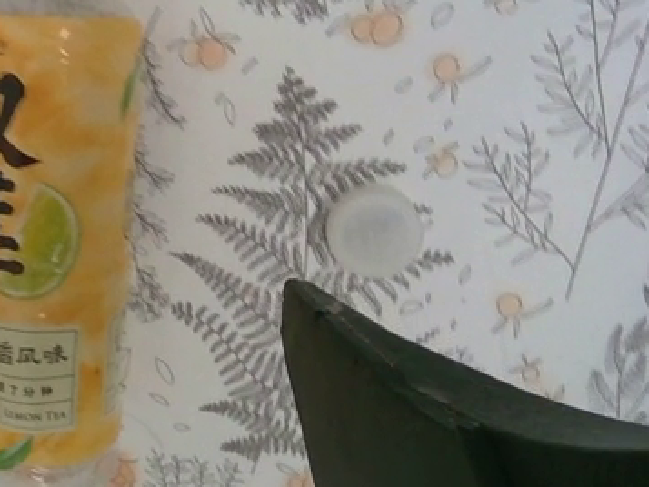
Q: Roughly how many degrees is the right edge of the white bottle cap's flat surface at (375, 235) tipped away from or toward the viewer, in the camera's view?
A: 5° away
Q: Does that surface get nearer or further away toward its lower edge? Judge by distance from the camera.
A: further away
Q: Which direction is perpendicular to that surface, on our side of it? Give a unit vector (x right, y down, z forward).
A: [0.02, 0.28, -0.96]
